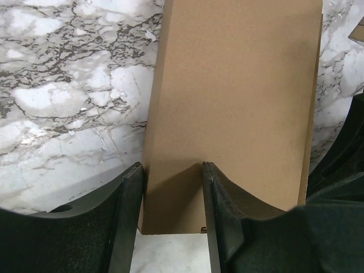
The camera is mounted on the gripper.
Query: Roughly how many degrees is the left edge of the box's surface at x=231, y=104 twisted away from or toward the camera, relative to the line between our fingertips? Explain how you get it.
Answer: Normal (right, down, forward): (0.36, 0.02, -0.93)
Line between the fingertips: (1.00, -0.01, 0.00)
Result: toward by 21 deg
